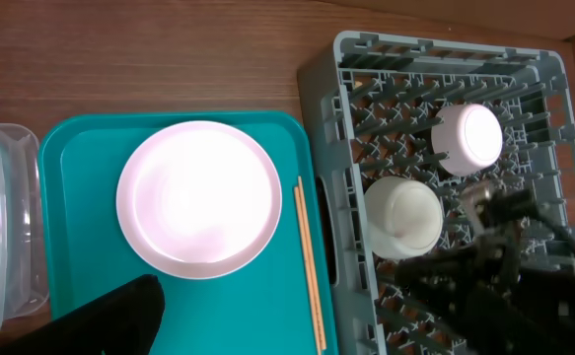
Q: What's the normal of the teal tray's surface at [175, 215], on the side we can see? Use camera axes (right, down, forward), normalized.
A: [0.31, -0.07, -0.95]
